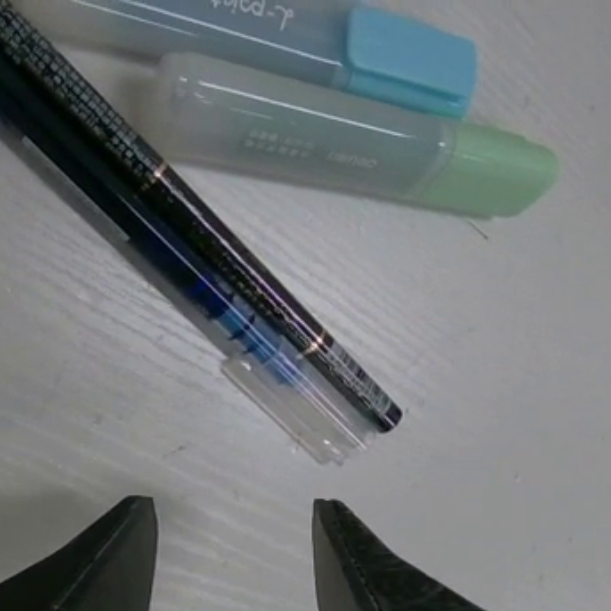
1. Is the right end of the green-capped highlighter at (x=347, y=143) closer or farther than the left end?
farther
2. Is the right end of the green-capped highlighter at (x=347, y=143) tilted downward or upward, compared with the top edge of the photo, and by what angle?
down by 12°
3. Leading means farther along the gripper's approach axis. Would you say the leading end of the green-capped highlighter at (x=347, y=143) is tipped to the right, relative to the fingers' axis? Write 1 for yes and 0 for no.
1
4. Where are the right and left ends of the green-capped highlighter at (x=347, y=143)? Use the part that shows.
(x=552, y=187) and (x=145, y=102)
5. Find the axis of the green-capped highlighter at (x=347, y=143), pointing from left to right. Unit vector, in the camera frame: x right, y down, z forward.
[0.87, 0.08, 0.49]
